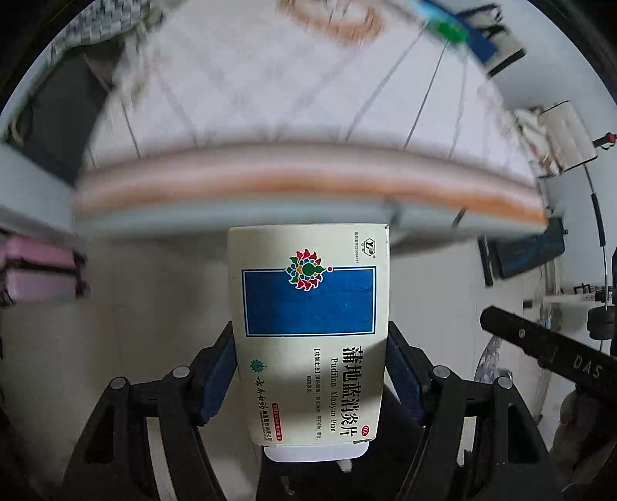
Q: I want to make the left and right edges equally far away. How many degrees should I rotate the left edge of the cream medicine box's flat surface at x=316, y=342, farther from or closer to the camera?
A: turn it 5° farther from the camera
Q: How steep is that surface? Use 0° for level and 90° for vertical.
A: 6°
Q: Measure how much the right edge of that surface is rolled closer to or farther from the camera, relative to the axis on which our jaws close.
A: 2° farther
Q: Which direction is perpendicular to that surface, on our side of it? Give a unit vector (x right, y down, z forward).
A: [0.04, -0.06, -1.00]
